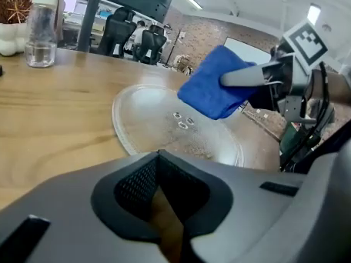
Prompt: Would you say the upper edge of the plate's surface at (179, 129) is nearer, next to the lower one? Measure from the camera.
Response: no

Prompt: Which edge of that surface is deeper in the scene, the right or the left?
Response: the right edge

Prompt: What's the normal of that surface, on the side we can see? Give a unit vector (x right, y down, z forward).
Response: [0.46, -0.67, -0.58]

